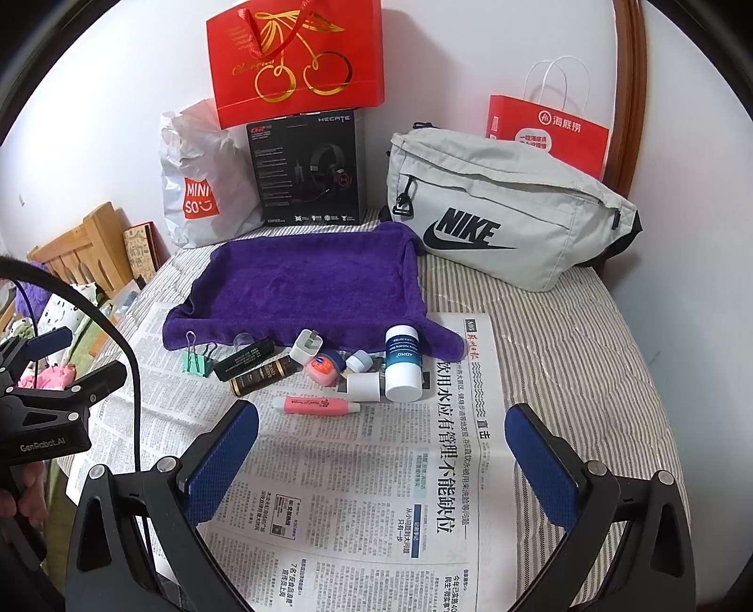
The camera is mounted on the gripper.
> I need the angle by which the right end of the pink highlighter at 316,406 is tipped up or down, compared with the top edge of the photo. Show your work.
Ends: right 360,407; left 272,404
Result: 2 degrees down.
